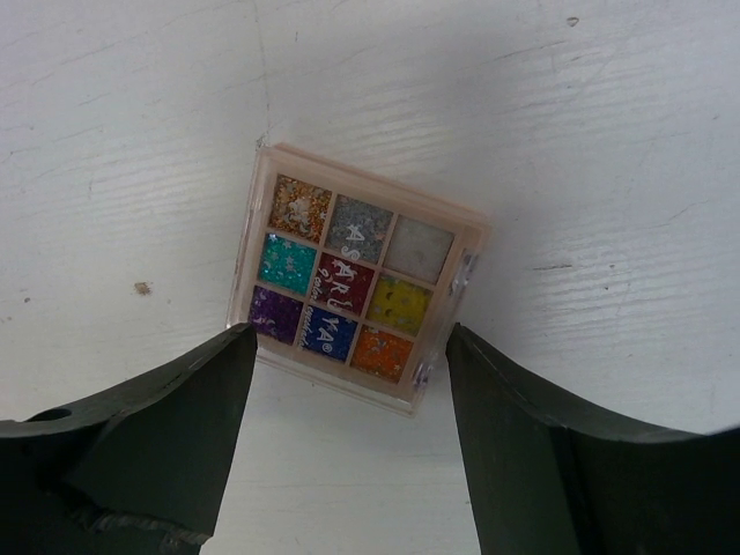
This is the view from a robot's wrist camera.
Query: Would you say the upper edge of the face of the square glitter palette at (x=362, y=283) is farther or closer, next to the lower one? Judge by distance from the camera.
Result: closer
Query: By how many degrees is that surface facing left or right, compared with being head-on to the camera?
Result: left by 12 degrees
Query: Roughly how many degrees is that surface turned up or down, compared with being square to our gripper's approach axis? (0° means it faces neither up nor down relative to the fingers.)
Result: up by 30 degrees
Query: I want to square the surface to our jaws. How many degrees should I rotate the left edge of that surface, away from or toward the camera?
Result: turn it toward the camera by 10 degrees
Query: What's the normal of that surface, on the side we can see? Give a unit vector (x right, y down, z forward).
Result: (-0.18, 0.33, -0.93)
